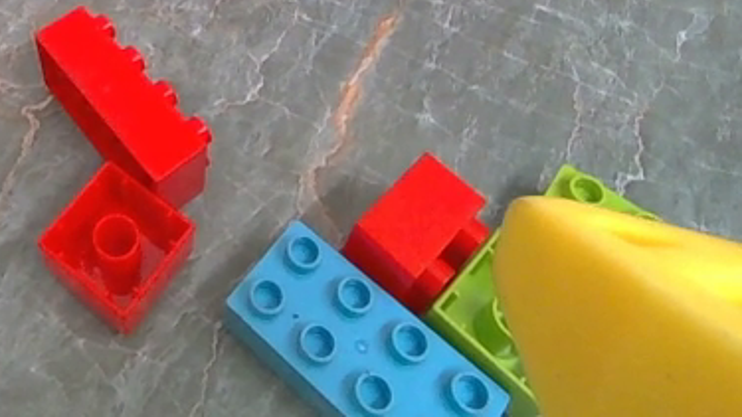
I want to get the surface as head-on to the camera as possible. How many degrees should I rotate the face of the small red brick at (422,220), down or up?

Turn it 22° down

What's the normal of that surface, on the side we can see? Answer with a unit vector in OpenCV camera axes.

(0.19, -0.37, -0.91)

